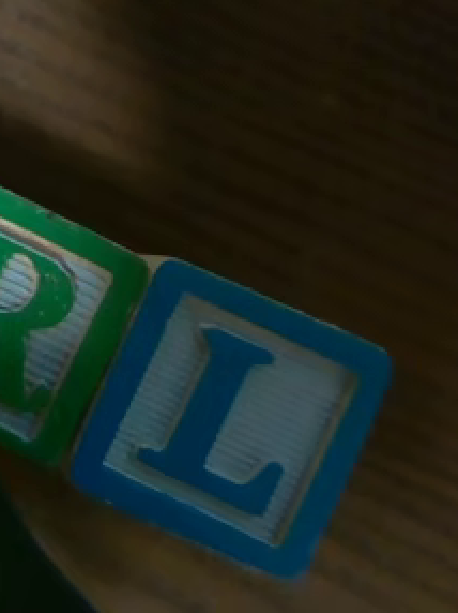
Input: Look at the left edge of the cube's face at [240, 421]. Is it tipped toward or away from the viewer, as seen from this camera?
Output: toward the viewer
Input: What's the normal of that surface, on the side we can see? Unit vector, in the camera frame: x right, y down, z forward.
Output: [0.38, 0.07, -0.92]
